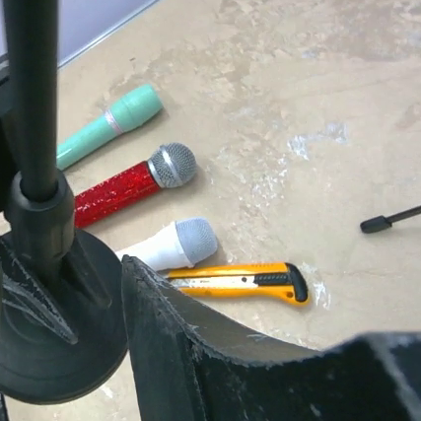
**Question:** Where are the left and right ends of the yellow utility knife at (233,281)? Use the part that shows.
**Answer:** (167,282) and (307,280)

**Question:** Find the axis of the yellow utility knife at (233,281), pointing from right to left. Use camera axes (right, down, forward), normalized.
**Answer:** x=-0.97, y=0.10, z=0.22

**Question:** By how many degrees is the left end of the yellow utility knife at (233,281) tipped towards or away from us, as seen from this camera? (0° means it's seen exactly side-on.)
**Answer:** 11 degrees away

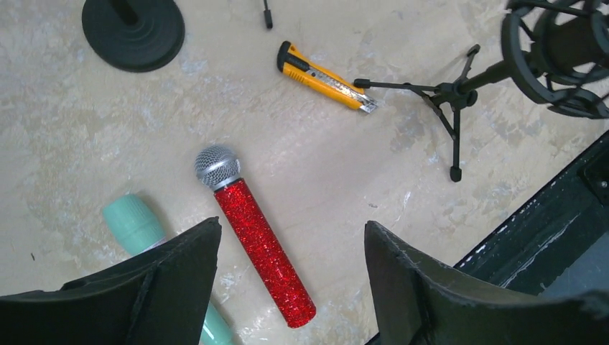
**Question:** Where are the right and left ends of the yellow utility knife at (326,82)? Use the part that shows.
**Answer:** (375,109) and (276,56)

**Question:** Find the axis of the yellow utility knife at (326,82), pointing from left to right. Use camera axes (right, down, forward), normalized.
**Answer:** x=0.89, y=0.42, z=0.16

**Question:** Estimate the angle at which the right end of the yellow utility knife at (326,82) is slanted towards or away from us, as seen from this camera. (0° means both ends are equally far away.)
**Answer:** 6 degrees away

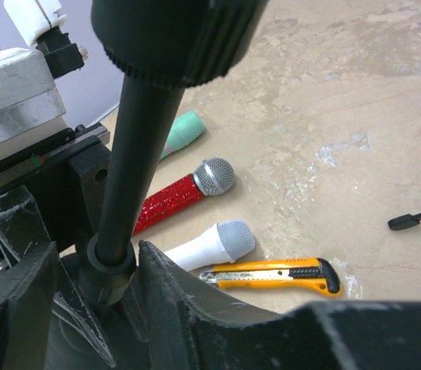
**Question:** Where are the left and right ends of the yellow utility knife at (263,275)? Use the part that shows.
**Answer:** (199,277) and (338,272)

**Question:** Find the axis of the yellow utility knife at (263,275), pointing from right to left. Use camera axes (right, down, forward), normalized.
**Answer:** x=-0.93, y=0.19, z=0.33

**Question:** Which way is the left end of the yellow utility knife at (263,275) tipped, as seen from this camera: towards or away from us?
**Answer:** away

